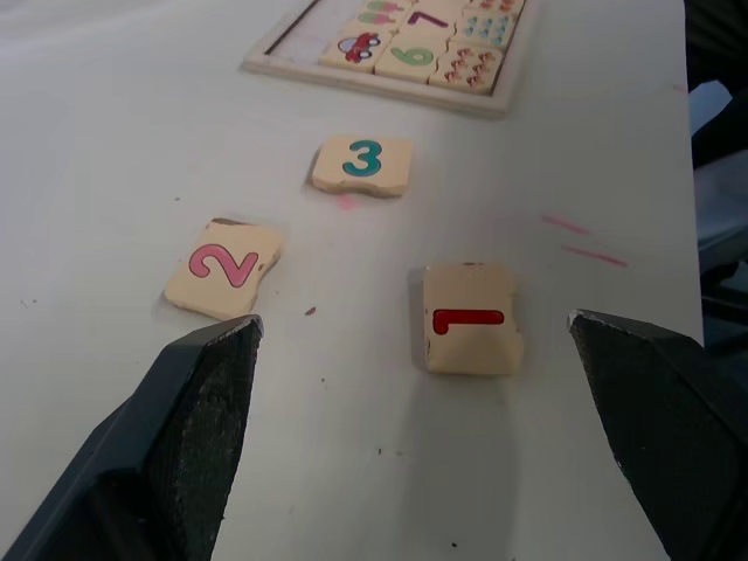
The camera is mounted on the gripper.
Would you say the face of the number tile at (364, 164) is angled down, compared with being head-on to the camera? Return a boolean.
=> false
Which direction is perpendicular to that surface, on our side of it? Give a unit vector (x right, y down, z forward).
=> x=-0.03, y=-0.59, z=-0.81
